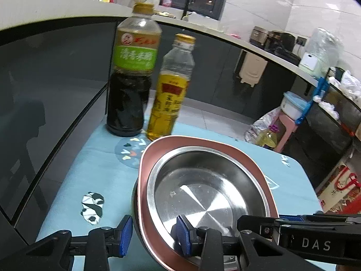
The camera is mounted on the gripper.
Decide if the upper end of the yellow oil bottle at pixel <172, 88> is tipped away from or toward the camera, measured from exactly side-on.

Toward

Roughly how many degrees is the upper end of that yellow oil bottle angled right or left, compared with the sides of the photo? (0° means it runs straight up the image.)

16° right

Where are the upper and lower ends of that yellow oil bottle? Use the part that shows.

<188, 35> and <156, 142>

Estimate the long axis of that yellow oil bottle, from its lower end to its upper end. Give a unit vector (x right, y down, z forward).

(0.30, -0.83, -0.47)

